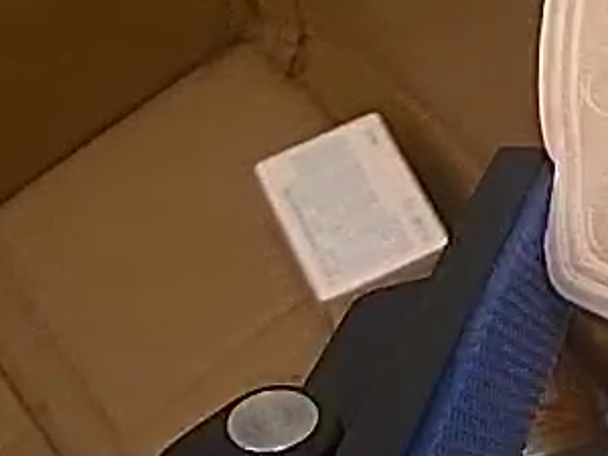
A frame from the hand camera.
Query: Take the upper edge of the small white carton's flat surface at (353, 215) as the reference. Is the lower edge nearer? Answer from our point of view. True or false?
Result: true
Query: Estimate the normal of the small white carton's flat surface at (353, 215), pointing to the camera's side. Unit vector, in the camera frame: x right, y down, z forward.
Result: (-0.18, -0.43, -0.88)
